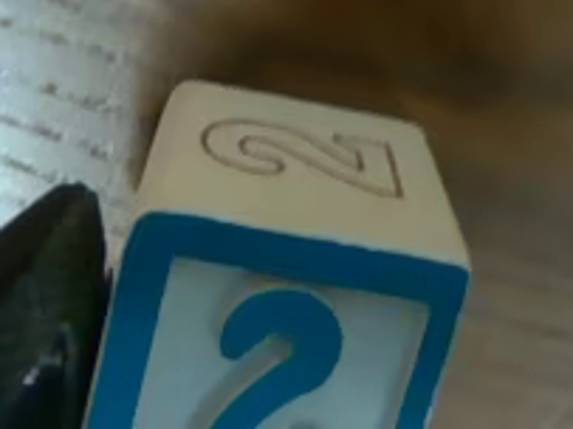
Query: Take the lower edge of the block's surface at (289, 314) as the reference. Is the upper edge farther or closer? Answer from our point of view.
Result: Closer
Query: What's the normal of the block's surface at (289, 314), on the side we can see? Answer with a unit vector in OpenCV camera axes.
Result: x=0.01, y=0.47, z=-0.88
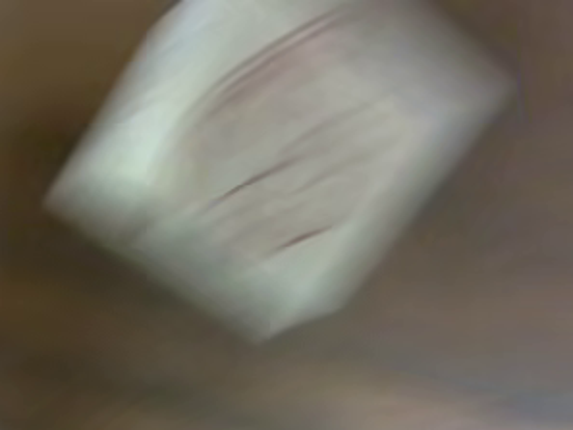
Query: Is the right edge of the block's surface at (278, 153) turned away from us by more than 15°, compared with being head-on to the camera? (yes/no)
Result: Yes
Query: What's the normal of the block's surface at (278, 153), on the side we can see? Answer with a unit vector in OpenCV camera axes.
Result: x=0.44, y=0.11, z=-0.89
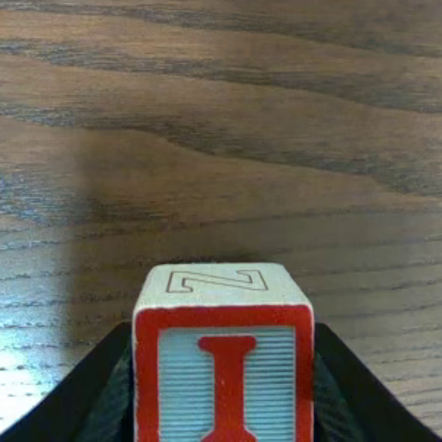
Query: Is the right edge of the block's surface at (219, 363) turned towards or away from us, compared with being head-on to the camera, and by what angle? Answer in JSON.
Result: {"direction": "away", "degrees": 7}
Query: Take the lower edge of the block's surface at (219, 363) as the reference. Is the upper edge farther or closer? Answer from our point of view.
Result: Closer
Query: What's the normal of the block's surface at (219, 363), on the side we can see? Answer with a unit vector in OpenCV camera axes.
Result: x=0.11, y=0.15, z=-0.98
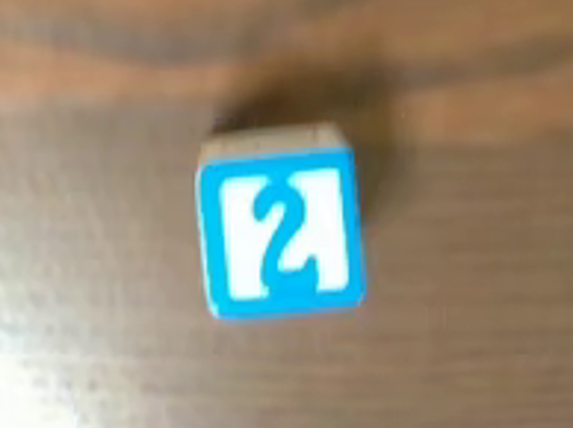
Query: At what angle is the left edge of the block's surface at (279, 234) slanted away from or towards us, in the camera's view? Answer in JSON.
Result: {"direction": "towards", "degrees": 2}
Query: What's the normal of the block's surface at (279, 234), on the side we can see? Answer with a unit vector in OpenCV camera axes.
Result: x=0.03, y=0.22, z=-0.97
